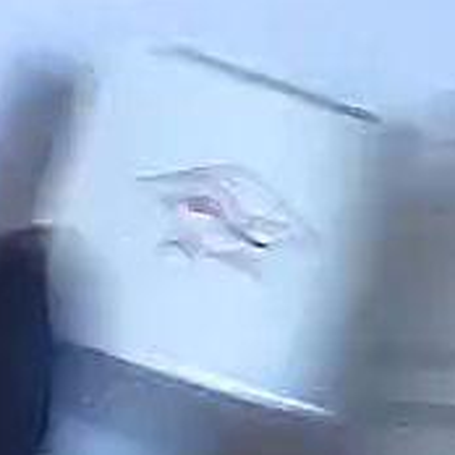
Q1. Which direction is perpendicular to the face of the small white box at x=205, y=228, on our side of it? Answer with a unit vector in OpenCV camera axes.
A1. [0.13, -0.24, -0.96]

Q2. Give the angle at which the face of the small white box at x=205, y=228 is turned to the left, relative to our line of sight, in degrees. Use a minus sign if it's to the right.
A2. -7

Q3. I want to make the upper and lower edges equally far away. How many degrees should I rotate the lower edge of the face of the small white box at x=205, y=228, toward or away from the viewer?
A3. Turn it away from the viewer by 14°.

